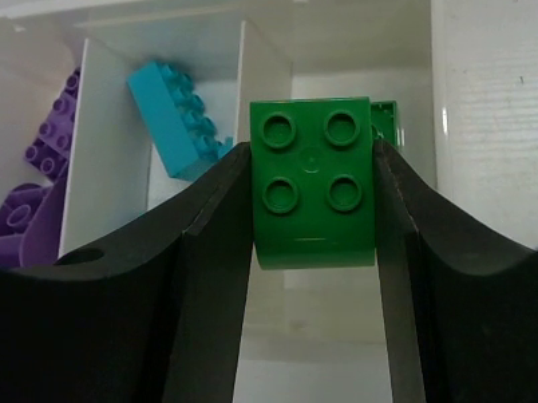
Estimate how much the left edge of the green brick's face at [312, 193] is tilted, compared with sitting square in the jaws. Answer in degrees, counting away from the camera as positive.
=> -1
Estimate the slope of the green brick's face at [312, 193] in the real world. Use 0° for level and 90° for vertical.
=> 16°
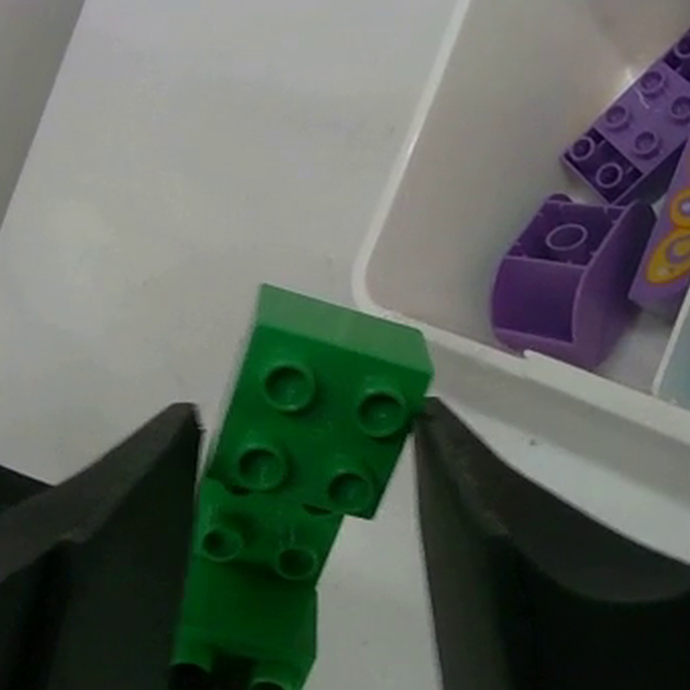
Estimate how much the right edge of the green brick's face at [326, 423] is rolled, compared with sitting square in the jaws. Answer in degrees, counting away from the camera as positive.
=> -2
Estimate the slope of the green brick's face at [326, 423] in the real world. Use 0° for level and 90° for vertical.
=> 49°
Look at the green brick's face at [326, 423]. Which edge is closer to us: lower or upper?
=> The upper edge
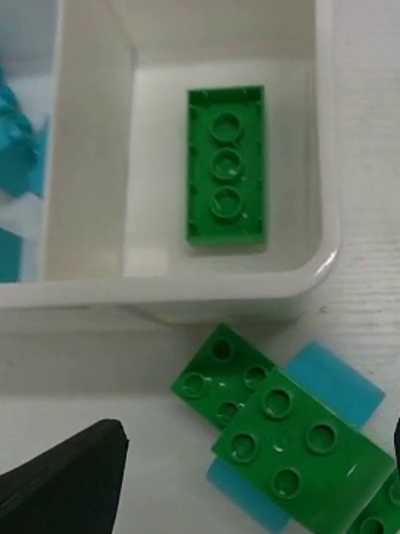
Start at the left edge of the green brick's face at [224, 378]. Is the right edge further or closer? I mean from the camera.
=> Closer
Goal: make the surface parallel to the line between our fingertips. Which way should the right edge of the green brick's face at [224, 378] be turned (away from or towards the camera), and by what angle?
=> Turn it away from the camera by 14°
